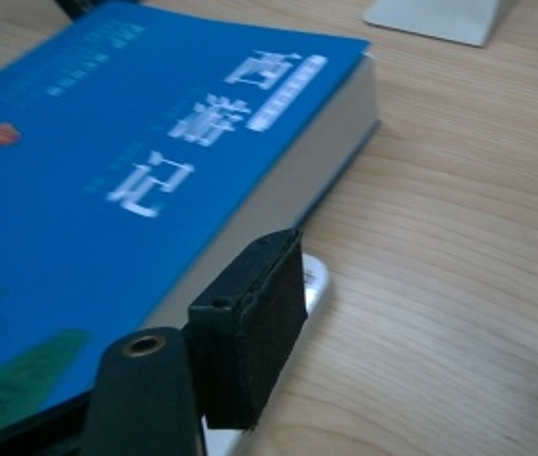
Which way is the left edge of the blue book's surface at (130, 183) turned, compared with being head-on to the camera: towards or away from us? away from us
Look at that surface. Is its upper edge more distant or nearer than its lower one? more distant
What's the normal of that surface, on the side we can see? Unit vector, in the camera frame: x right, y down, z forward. [-0.37, -0.57, -0.74]
